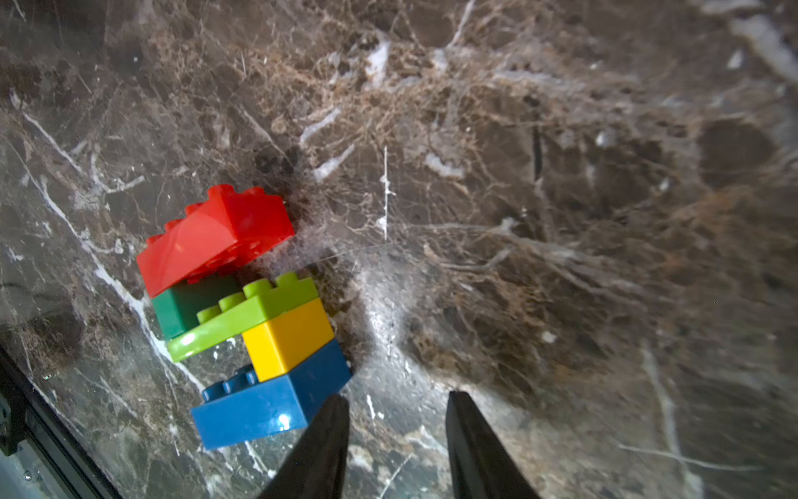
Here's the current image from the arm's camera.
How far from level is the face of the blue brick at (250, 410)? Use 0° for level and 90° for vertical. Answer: 0 degrees
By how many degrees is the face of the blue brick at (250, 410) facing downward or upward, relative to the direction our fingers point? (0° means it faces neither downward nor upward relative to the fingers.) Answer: up by 18 degrees
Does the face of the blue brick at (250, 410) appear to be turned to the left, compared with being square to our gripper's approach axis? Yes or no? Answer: yes
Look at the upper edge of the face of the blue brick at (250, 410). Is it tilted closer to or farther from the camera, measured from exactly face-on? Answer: closer
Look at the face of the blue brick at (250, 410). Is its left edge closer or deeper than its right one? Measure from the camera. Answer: deeper
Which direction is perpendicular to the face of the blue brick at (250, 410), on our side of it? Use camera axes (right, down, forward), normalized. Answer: (-0.35, 0.13, -0.93)
